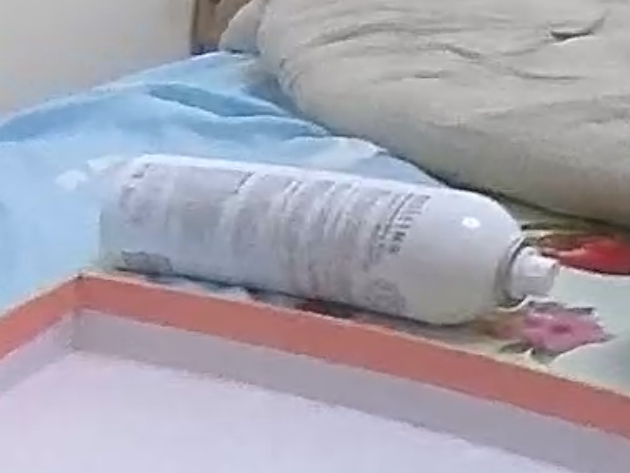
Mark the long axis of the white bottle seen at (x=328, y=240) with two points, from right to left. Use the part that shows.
(x=552, y=286) and (x=103, y=210)
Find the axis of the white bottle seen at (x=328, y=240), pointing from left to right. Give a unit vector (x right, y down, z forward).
[0.83, 0.20, -0.52]
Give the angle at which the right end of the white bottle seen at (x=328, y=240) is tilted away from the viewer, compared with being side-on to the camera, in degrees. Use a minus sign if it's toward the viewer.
-32
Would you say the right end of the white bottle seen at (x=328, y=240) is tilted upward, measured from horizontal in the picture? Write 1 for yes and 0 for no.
0
